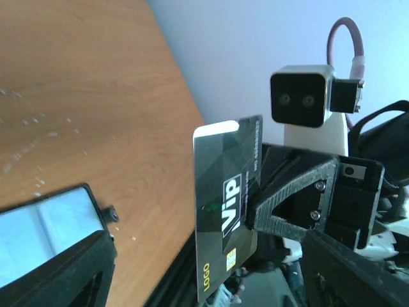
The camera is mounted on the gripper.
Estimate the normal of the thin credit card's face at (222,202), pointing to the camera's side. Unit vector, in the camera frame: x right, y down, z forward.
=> [0.72, 0.17, -0.67]
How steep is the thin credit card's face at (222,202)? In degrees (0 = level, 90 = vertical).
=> 33°
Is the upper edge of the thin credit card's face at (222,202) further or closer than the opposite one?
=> closer
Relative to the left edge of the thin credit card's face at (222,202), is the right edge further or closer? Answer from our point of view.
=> further
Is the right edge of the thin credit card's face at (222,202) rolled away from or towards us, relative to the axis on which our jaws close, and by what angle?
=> away from us by 47°
